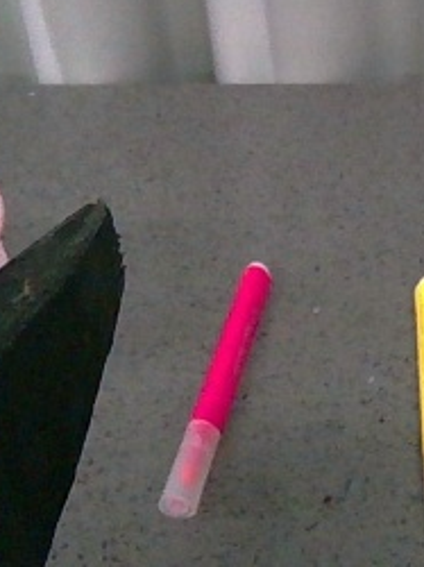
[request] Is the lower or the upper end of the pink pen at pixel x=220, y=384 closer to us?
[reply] The lower end
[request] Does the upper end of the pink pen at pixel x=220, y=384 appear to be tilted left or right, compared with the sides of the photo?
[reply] Right
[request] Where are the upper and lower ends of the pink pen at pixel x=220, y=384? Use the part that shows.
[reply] x=264, y=265 and x=173, y=516
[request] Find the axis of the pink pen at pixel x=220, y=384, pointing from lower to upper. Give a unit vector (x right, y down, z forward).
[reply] (0.28, -0.69, 0.67)
